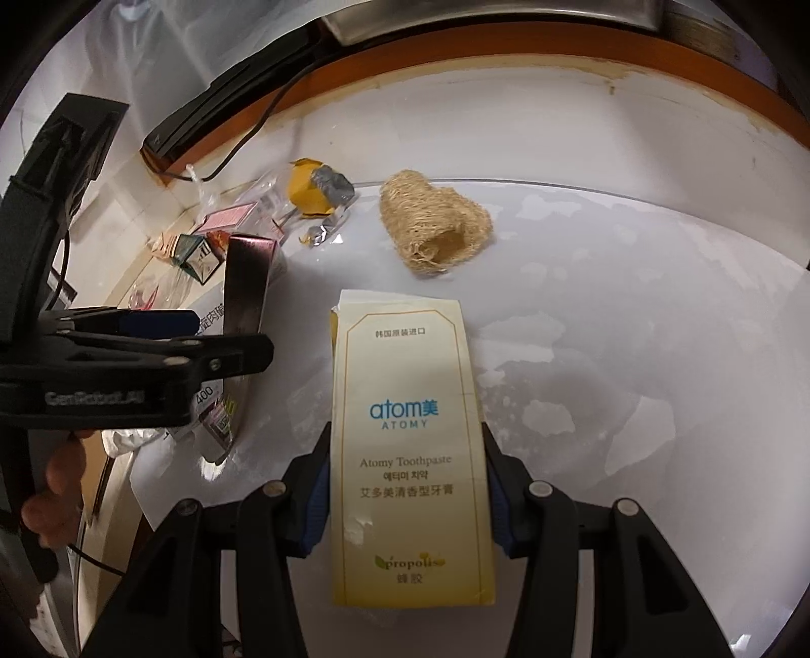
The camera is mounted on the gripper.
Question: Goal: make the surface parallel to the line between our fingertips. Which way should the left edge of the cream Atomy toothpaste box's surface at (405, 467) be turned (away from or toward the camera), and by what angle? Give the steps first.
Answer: Normal (right, down, forward): [-0.10, -0.58, -0.81]
Line between the fingertips: [1.00, 0.00, -0.01]
Result: Turn it 5 deg toward the camera

